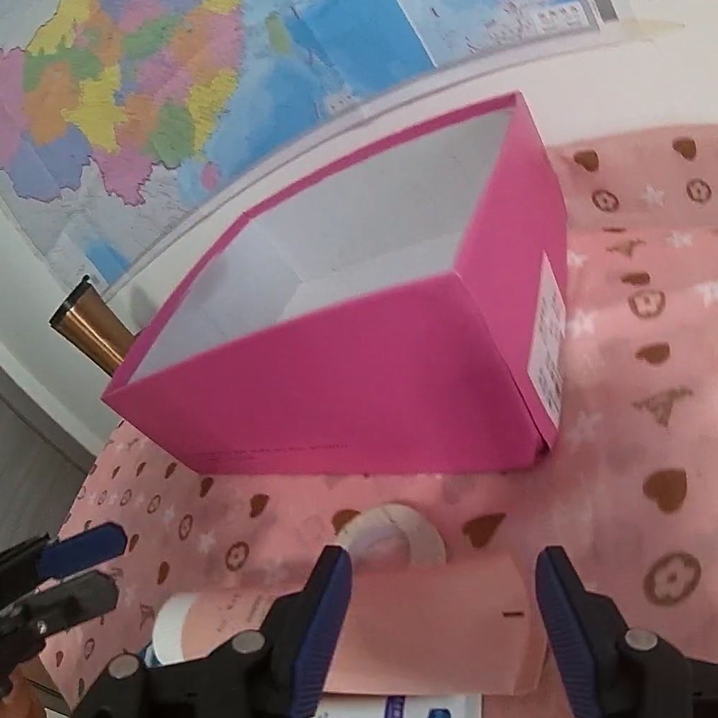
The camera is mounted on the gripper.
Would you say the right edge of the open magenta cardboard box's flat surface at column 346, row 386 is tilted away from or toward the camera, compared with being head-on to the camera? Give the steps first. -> Normal (right, down, forward): (-0.32, 0.73, -0.60)
Result: toward
